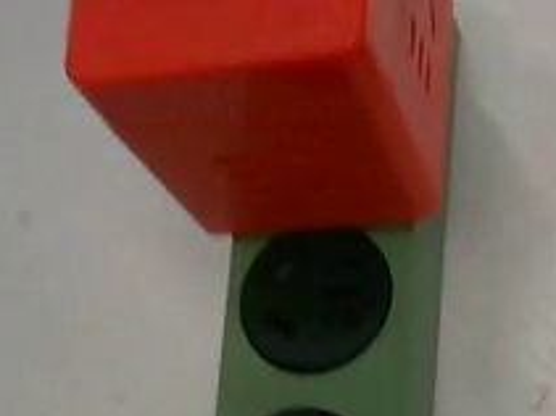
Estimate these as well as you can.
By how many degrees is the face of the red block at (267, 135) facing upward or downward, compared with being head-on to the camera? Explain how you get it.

Normal (right, down, forward): [-0.09, 0.87, -0.48]
Result: Down by 58 deg

